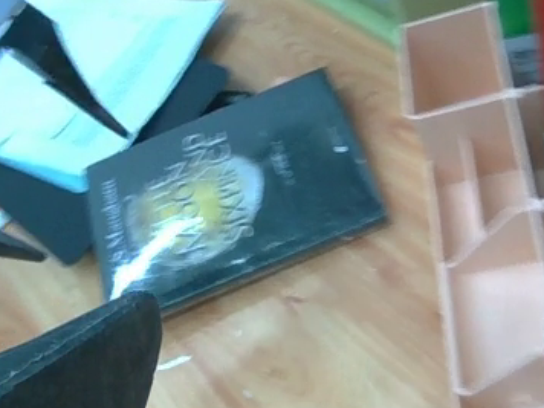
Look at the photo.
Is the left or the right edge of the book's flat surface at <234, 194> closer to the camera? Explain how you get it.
Normal (right, down, forward): [-0.32, -0.46, -0.83]
Result: Right

